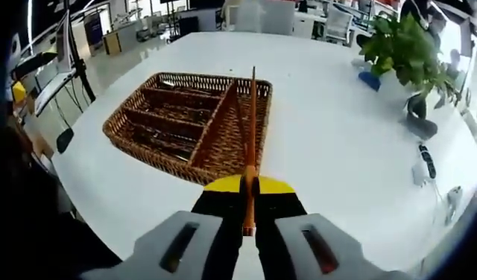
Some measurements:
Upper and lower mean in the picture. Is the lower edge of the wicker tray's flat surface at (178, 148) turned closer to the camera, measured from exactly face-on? Yep.
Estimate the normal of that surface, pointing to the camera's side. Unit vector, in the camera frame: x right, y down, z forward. x=-0.03, y=-0.59, z=-0.80
